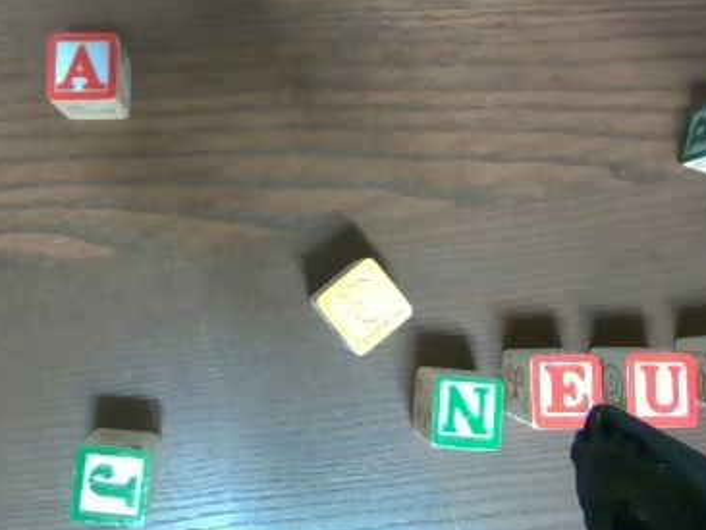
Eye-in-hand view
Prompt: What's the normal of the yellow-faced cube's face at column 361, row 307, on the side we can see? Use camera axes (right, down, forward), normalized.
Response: (0.17, -0.05, -0.98)

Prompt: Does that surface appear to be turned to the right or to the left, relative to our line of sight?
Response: Right

